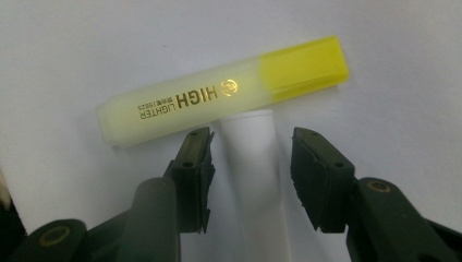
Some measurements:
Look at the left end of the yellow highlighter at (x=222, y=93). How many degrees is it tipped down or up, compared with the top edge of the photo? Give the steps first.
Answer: Ends: left (x=100, y=130); right (x=344, y=56)
Result: 17° down
